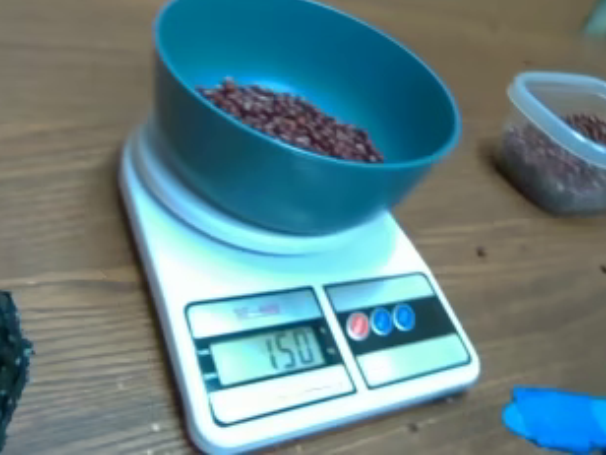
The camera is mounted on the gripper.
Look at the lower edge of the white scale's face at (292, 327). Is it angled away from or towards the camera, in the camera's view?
Towards the camera
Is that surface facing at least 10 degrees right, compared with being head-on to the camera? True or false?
True
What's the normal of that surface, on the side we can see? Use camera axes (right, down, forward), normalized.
[0.36, -0.63, -0.69]
